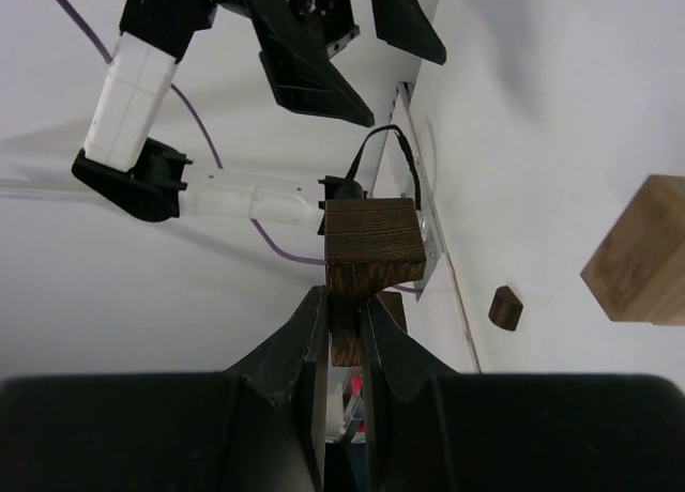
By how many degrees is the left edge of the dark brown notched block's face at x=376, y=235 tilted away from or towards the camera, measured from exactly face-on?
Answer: 0°
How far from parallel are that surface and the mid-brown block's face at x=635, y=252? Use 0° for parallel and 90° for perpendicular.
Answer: 80°
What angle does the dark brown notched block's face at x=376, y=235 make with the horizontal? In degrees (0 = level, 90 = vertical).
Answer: 79°
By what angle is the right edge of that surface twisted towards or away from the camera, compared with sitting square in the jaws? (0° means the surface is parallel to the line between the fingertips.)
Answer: 2° towards the camera
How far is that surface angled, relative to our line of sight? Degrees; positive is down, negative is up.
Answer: -47
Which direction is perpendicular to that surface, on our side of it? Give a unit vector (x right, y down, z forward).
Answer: [-0.05, -0.71, -0.70]
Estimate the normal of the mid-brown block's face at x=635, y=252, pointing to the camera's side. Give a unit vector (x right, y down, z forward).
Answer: [-0.99, -0.04, -0.13]
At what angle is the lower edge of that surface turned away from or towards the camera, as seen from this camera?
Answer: 3° towards the camera
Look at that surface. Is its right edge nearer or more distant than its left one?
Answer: Nearer
